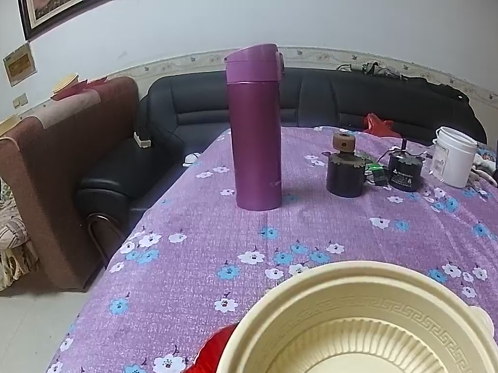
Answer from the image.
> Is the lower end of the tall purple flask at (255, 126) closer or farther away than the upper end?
farther away
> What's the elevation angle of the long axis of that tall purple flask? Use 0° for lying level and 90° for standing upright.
84°
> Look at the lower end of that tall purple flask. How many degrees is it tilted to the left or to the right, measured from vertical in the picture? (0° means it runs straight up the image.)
5° to the right
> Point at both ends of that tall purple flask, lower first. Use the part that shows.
(261, 211) and (246, 44)
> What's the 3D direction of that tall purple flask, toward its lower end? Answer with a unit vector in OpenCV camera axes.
x=0.07, y=0.93, z=0.36
